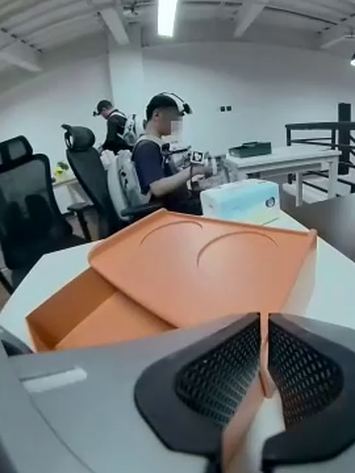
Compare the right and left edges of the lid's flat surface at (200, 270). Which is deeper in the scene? the left edge
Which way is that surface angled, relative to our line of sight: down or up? up
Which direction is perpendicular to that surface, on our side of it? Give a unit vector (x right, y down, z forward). x=-0.30, y=-0.83, z=-0.47
